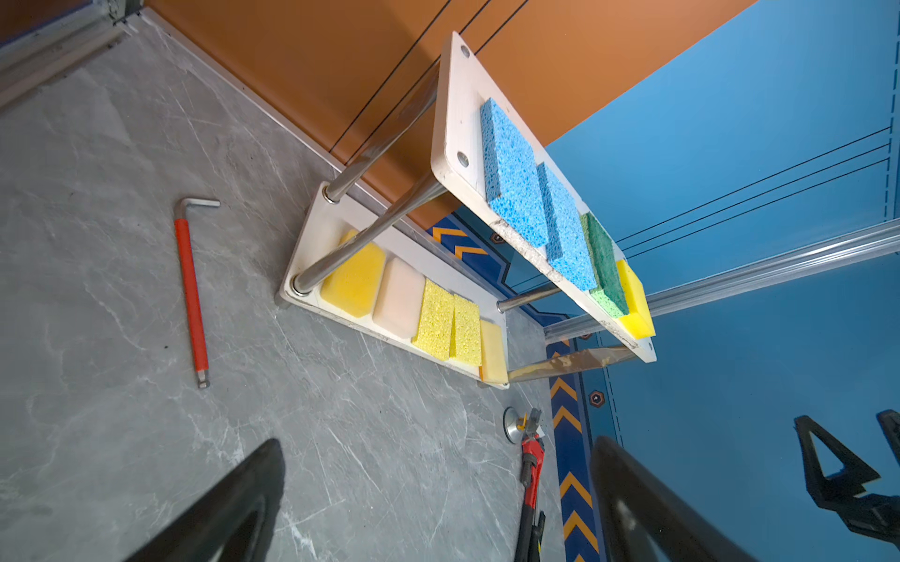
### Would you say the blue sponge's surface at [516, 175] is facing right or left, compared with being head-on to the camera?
right

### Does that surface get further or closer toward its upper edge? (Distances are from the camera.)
further

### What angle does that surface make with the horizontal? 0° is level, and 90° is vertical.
1°

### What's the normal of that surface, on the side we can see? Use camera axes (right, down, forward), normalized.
x=0.73, y=-0.34, z=-0.60

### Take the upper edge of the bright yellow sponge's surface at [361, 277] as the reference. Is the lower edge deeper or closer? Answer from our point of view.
closer

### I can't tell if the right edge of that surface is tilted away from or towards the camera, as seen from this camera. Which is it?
away

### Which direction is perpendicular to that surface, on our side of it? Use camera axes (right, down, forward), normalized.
x=0.72, y=-0.32, z=-0.62

